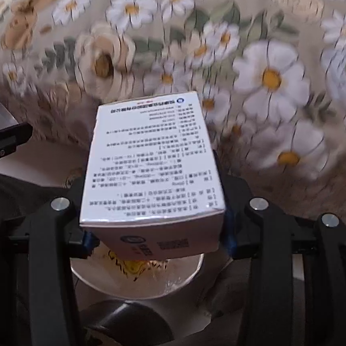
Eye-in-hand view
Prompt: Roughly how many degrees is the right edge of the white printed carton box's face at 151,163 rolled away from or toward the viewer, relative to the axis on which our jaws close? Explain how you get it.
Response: Normal (right, down, forward): (-0.11, -0.51, -0.85)
Line between the fingertips: (1.00, 0.00, 0.04)
Result: 8 degrees toward the viewer

